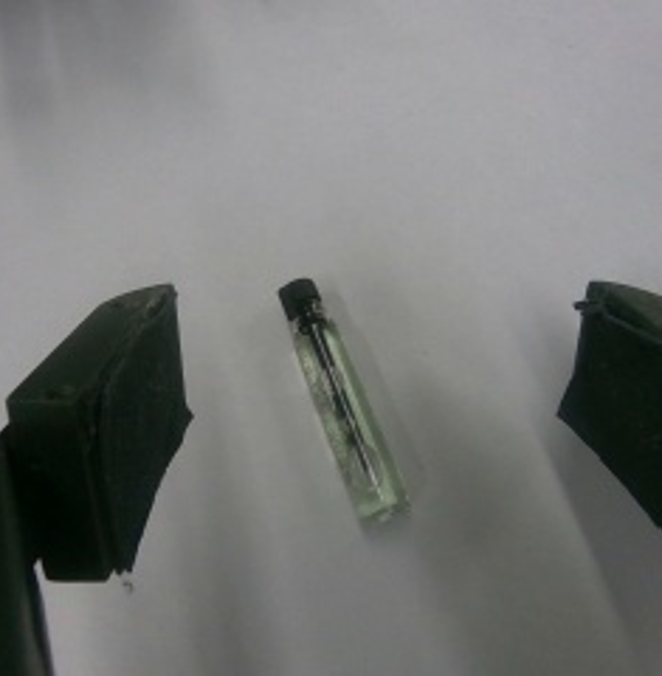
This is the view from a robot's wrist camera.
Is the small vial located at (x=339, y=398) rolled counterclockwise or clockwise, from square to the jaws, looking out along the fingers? CCW
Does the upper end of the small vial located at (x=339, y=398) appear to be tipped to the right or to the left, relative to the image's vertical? left
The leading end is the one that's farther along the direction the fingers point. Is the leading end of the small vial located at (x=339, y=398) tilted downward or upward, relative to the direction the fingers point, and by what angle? 45 degrees up
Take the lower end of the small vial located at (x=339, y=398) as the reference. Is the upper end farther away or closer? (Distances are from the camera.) farther away
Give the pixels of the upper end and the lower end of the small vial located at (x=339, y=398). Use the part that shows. (x=293, y=281) and (x=387, y=519)
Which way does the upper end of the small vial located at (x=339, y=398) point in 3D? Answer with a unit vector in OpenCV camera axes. x=-0.34, y=-0.84, z=0.42
